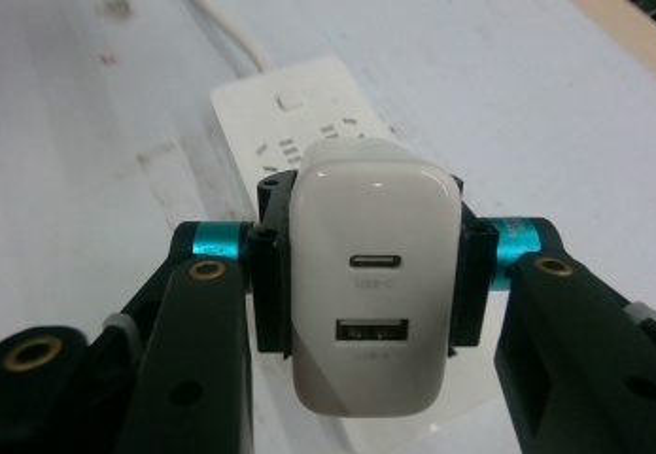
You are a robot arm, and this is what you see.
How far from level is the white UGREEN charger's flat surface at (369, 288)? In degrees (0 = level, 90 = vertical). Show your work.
Normal (right, down, forward): x=-0.01, y=0.25, z=-0.97
Up: x=0.05, y=-0.43, z=-0.90
Result: 40 deg

